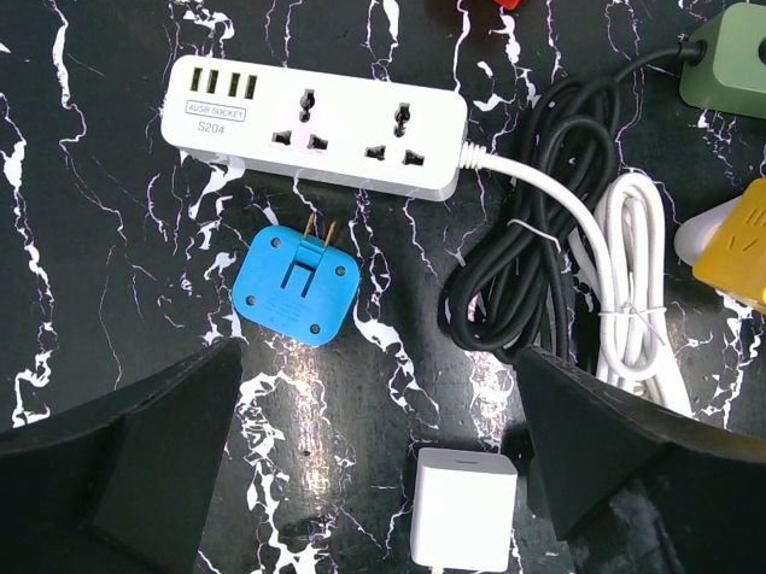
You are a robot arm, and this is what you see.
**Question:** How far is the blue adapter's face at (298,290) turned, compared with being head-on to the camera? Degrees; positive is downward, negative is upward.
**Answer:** 2

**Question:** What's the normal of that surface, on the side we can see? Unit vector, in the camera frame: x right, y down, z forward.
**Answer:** x=0.00, y=0.03, z=-1.00

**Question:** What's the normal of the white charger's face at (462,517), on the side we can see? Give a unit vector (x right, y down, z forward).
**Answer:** x=-0.04, y=0.01, z=-1.00

